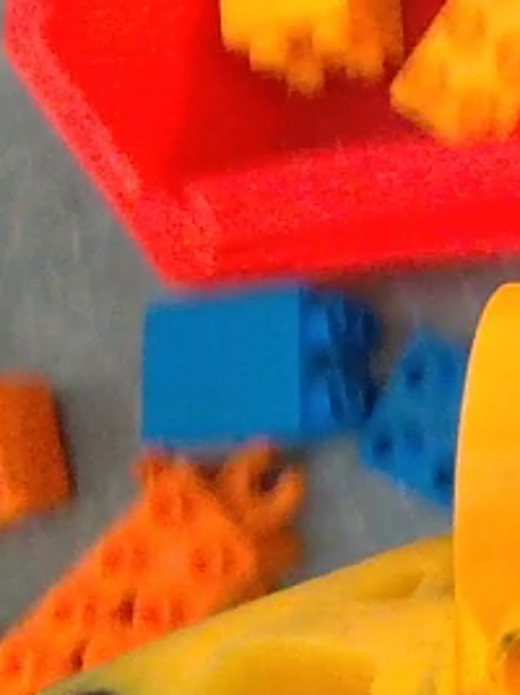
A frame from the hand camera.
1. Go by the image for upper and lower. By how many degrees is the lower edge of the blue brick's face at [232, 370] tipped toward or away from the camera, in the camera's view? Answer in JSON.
{"direction": "toward", "degrees": 5}
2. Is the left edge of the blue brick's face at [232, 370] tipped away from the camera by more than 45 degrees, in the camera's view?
No.
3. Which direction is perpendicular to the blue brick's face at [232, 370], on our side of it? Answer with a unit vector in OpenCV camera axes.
(-0.54, -0.09, -0.83)
